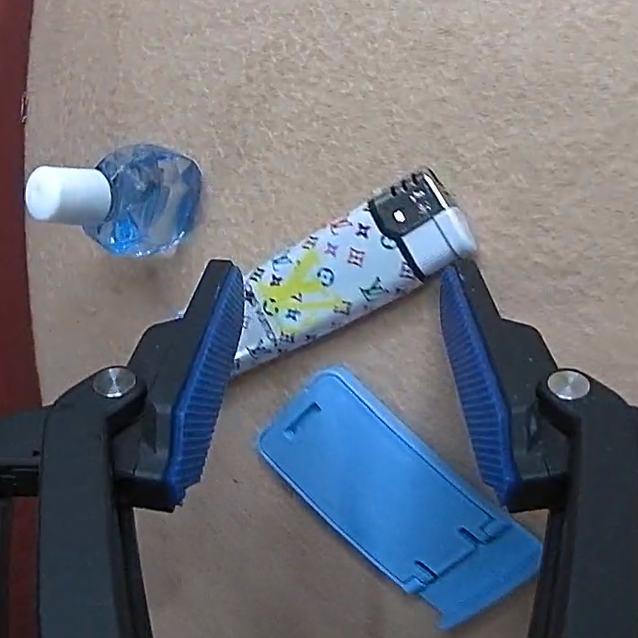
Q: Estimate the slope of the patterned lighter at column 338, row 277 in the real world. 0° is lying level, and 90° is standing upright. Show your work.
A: Ends: left column 218, row 348; right column 455, row 202
Axis, right to left (right, down, forward): (-0.77, 0.46, 0.44)
Up: (-0.42, 0.15, -0.89)
Result: 0 degrees
